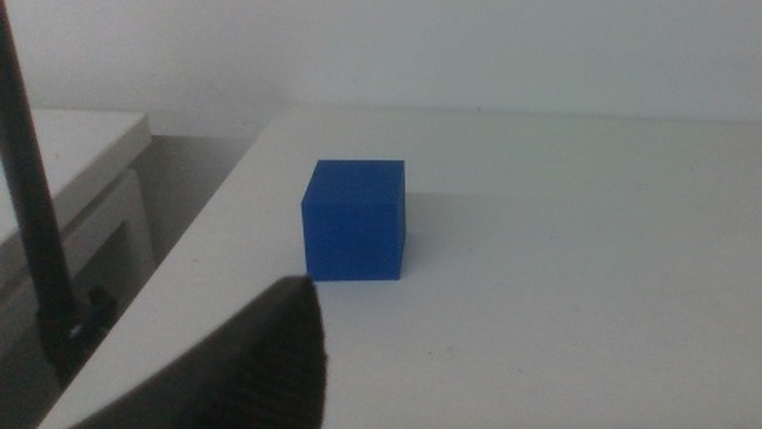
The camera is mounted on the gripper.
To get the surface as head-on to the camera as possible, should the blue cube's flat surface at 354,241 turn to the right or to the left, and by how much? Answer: Turn it to the right by 11 degrees.
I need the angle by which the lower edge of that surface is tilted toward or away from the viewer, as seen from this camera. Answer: Away from the viewer by 35 degrees.
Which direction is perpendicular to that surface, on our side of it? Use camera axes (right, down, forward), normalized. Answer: (-0.13, 0.54, -0.83)
